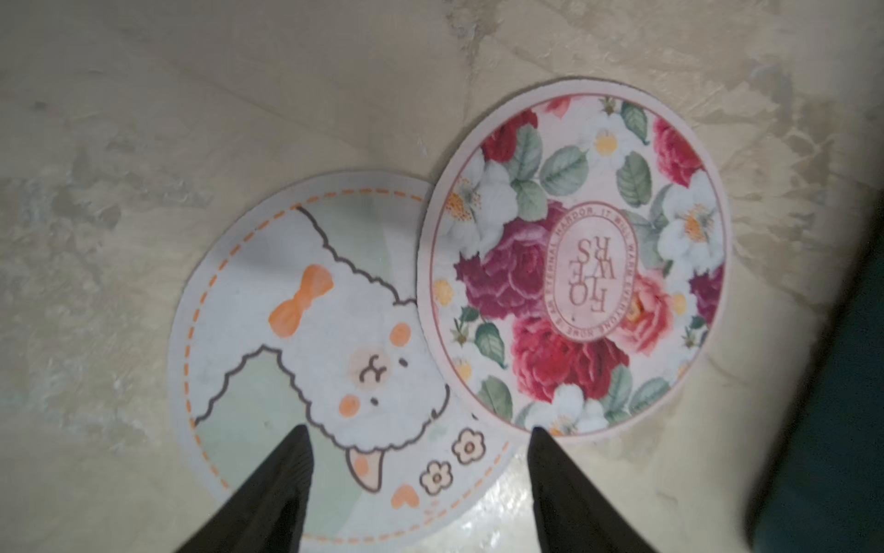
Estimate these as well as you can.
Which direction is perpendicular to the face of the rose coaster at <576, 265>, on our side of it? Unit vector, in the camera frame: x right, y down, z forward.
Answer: (0.19, 0.13, -0.97)
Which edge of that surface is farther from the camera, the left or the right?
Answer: Right.
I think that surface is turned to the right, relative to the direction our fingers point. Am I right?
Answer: Yes.
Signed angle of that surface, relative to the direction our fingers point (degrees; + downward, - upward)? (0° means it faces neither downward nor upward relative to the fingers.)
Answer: -20
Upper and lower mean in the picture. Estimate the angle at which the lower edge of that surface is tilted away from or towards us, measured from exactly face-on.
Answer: Away by 7 degrees.
